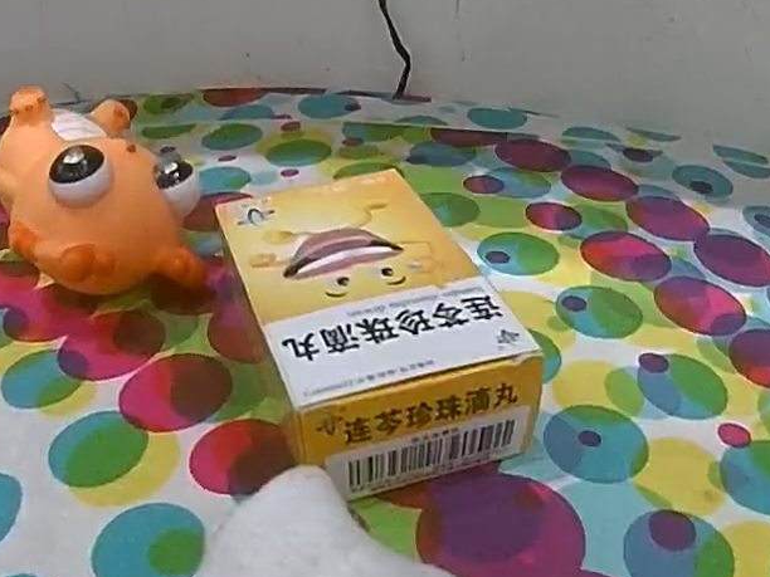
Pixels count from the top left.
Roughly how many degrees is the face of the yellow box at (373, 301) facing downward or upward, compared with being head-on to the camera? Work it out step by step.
Normal (right, down, forward): [-0.02, -0.82, -0.58]
Result: 54 deg up

